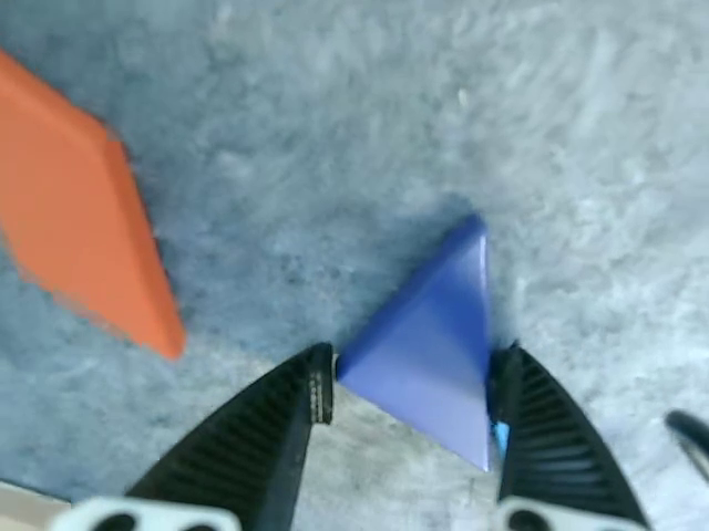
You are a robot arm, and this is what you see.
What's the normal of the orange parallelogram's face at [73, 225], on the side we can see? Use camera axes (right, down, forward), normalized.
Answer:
[-0.04, 0.45, -0.89]
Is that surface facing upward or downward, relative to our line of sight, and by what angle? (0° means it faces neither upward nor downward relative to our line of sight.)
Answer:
down by 26 degrees
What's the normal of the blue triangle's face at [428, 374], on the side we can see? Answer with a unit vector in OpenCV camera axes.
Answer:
[-0.09, 0.43, -0.90]
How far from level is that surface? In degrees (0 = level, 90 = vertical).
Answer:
3 degrees
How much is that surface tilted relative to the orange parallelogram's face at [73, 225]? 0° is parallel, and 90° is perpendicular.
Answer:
3 degrees
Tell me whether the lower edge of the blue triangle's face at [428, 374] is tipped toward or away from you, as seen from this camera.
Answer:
away
